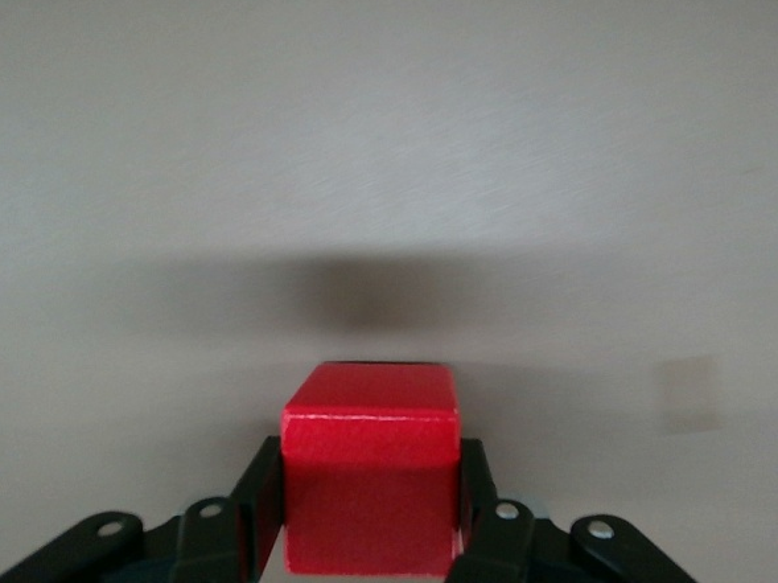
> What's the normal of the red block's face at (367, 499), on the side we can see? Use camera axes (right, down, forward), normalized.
[-0.04, 0.15, -0.99]
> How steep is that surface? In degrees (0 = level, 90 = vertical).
2 deg
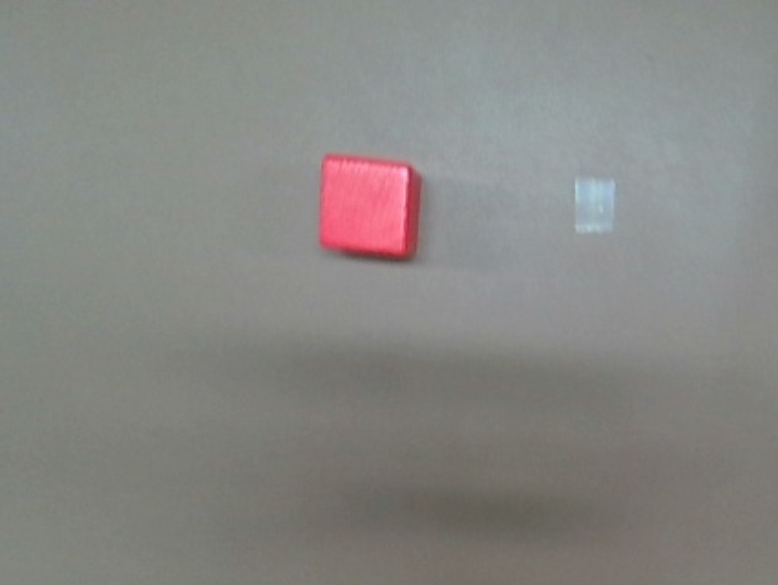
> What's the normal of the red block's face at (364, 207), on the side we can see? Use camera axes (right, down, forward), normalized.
[-0.14, 0.12, -0.98]
